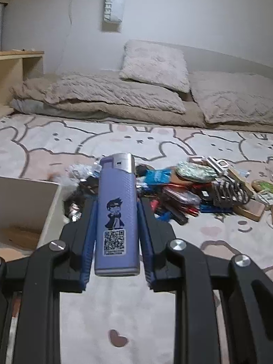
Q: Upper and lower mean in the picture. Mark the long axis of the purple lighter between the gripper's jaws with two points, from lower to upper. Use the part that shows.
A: column 114, row 276 and column 119, row 153
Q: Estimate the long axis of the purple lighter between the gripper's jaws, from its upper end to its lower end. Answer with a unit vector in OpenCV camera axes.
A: x=0.03, y=0.80, z=-0.60
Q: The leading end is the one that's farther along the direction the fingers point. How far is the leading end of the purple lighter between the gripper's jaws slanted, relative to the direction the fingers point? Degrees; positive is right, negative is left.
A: 3
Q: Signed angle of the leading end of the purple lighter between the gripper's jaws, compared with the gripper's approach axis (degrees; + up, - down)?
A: 30
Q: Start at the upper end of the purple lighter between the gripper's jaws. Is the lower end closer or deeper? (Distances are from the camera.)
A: closer
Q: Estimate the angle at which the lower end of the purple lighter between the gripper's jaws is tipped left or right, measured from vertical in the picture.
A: left by 2 degrees
